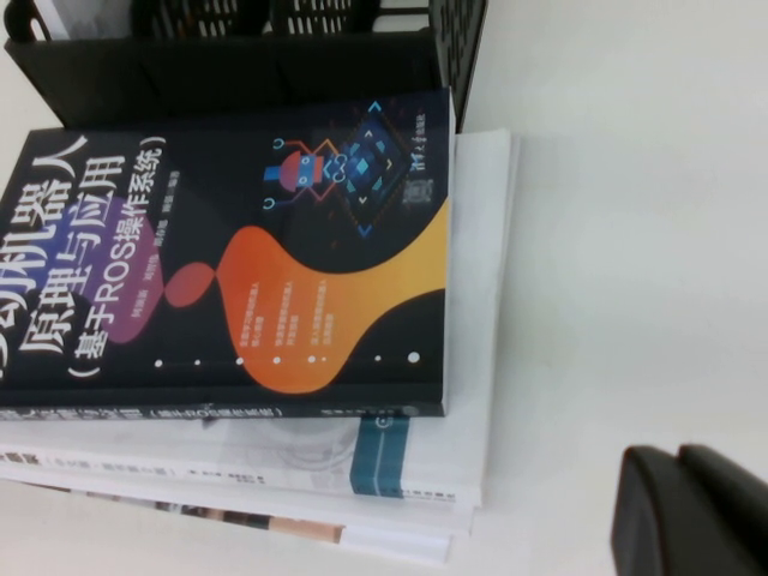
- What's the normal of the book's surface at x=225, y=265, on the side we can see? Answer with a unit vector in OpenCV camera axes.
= (-0.19, -0.54, -0.82)
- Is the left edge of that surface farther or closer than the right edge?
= farther
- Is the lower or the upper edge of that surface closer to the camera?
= lower
